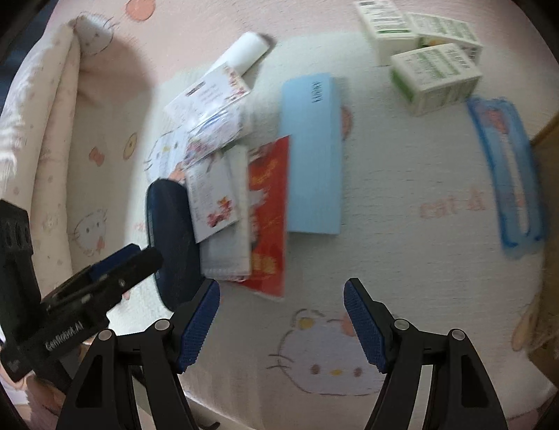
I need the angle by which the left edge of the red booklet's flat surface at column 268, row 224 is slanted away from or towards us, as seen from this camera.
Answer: Away from us by 45 deg
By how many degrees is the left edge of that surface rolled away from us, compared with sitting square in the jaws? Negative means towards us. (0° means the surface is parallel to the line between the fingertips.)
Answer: 42
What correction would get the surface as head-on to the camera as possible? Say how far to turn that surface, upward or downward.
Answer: Turn it downward by 7 deg
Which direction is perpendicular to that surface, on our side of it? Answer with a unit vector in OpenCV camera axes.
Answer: x=-0.66, y=-0.12, z=-0.74
